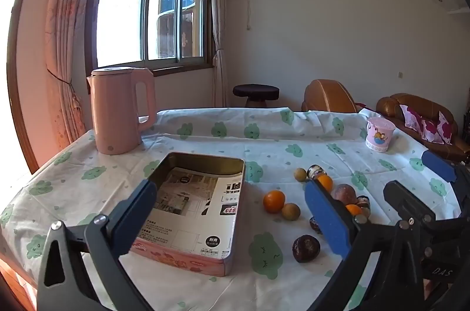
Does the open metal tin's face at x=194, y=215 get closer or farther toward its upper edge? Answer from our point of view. Farther
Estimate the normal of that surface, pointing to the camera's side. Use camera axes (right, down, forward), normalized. (0.02, -0.86, -0.52)
